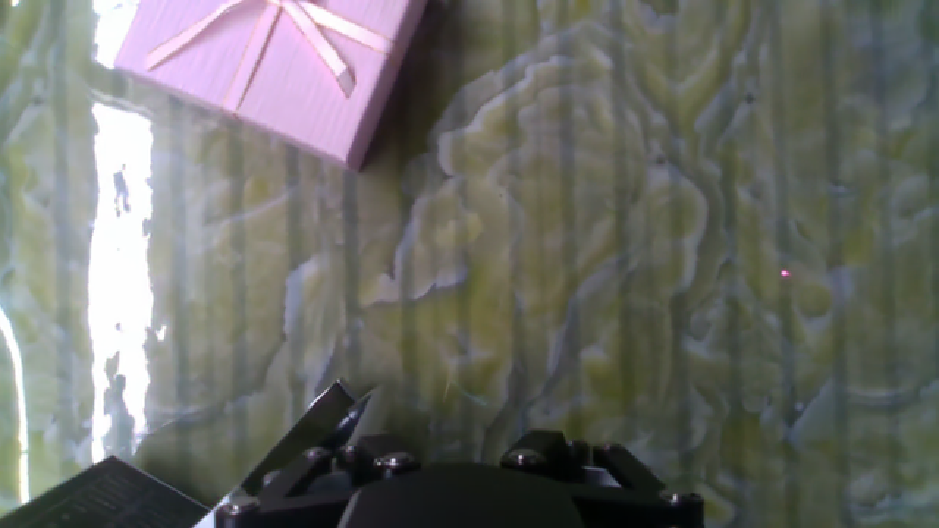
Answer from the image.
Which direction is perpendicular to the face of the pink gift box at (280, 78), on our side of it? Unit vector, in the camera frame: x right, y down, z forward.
[0.04, -0.02, -1.00]
